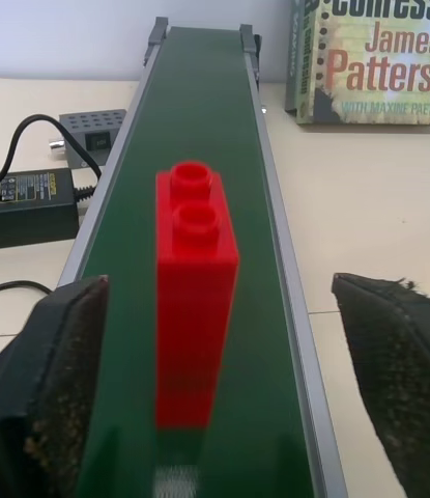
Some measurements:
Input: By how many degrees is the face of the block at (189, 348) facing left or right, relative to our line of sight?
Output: 5° right
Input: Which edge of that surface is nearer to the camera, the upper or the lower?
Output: upper
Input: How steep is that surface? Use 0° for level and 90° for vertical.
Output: 87°
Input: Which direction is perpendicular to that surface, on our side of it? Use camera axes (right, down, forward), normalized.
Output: [0.10, 0.62, -0.78]
